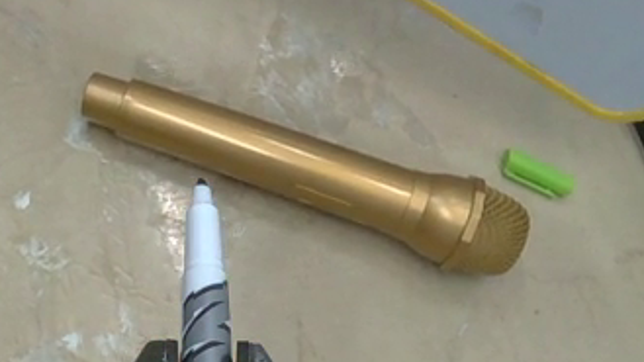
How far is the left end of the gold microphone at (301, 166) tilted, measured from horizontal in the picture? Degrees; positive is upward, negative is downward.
20
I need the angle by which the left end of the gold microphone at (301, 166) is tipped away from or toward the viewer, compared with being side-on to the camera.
0 deg
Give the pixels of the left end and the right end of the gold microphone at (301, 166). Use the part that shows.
(85, 89) and (524, 245)
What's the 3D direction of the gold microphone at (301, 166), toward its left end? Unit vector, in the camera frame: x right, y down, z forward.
[-0.94, -0.34, -0.03]
